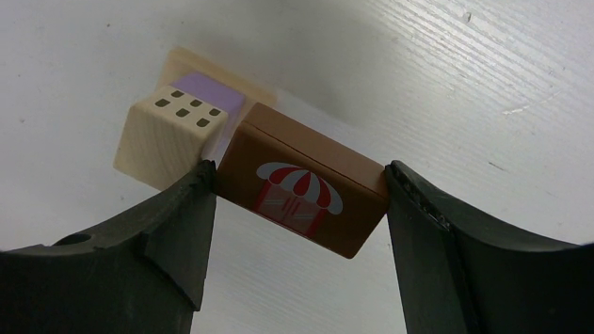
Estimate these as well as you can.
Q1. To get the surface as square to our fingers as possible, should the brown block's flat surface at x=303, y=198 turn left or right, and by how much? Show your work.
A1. Normal (right, down, forward): x=-0.14, y=0.45, z=-0.88
Fingers: x=0.01, y=-0.84, z=0.55
Result: turn it right by 9 degrees

